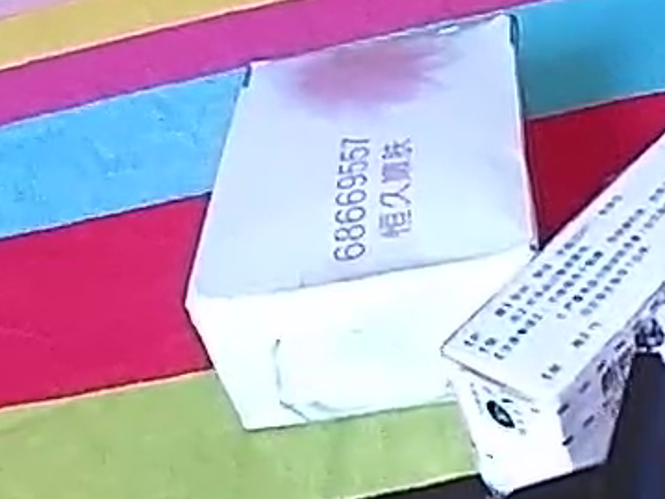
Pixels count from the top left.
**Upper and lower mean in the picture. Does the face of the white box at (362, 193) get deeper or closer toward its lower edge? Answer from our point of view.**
closer

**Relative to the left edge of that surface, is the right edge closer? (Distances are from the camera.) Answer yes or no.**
yes

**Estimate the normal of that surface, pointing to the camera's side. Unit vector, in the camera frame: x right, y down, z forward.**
x=-0.27, y=-0.75, z=-0.60

